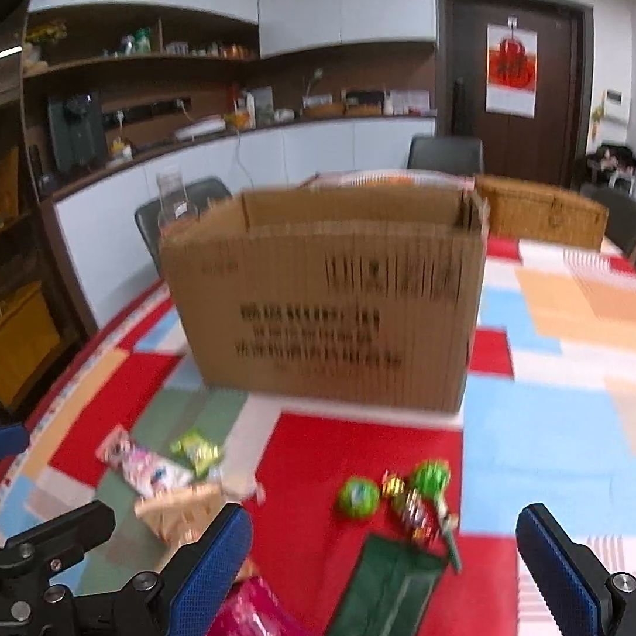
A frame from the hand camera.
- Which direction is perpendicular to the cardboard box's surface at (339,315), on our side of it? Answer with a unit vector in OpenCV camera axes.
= (-0.30, 0.55, -0.78)
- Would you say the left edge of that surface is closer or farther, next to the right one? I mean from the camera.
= farther
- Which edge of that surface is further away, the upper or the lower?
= the lower edge
